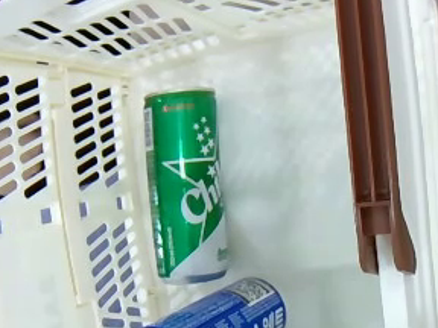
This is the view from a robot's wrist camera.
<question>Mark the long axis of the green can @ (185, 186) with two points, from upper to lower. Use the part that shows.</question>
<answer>(177, 90) and (197, 282)</answer>
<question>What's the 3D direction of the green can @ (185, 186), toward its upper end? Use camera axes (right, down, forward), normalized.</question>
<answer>[-0.11, -0.99, 0.07]</answer>
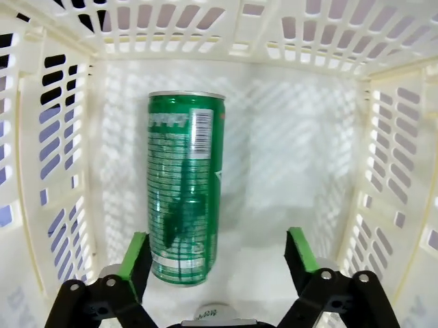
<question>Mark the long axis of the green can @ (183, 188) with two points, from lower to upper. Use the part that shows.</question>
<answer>(182, 285) and (188, 91)</answer>
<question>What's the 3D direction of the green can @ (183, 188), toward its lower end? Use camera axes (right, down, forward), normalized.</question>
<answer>[-0.06, 0.99, 0.14]</answer>
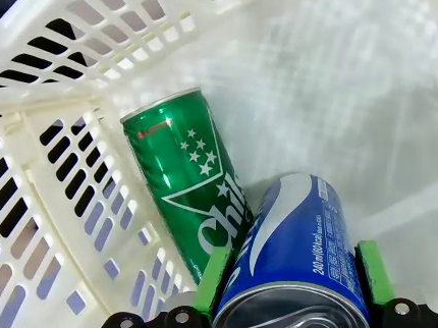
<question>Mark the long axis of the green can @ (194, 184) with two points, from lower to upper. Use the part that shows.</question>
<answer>(227, 270) and (164, 97)</answer>
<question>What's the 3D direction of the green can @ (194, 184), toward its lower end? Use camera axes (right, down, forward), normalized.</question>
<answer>[0.33, 0.93, 0.14]</answer>
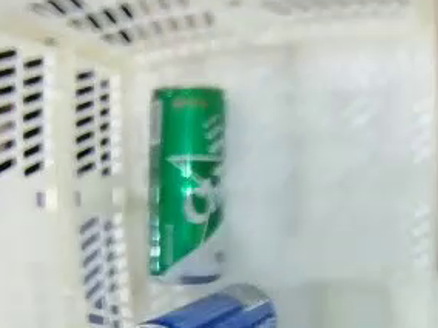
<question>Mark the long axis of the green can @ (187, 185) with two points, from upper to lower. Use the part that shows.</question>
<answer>(190, 88) and (186, 283)</answer>
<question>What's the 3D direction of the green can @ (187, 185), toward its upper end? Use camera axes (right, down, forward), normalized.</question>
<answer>[0.01, -1.00, 0.09]</answer>
